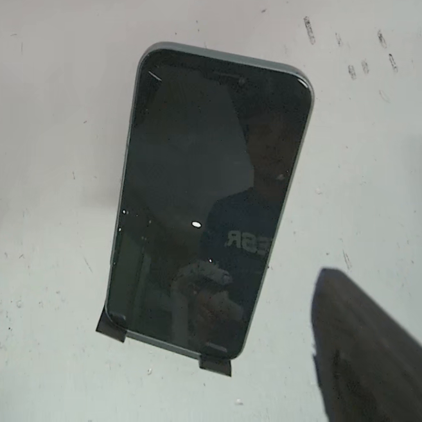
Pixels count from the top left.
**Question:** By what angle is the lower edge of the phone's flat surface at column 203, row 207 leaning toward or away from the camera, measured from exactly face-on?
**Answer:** 33 degrees away from the camera

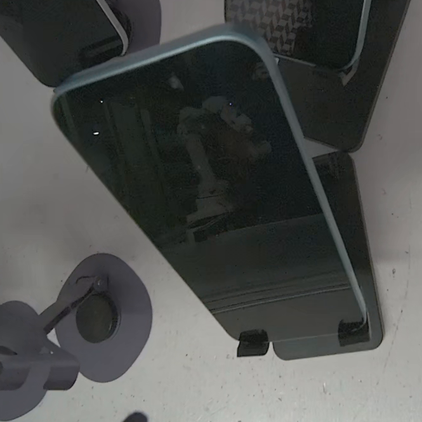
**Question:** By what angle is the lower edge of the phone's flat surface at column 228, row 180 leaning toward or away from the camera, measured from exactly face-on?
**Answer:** 41 degrees away from the camera

